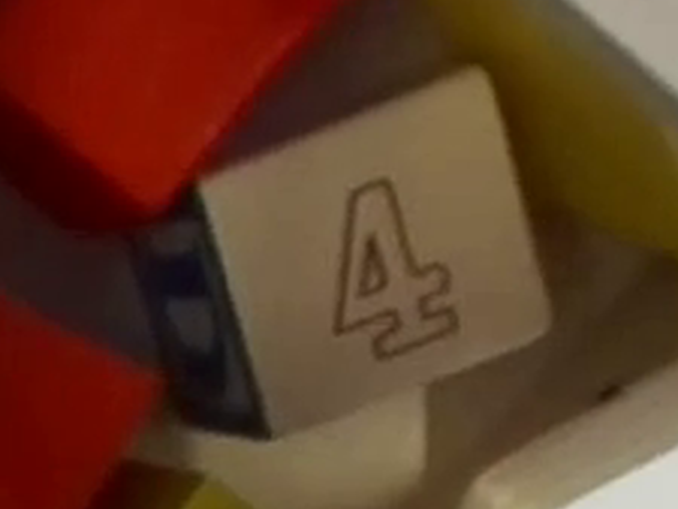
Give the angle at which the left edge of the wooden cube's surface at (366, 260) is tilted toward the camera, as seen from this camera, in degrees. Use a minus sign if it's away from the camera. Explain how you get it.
Normal (right, down, forward): (0.32, 0.01, -0.95)
Result: 19

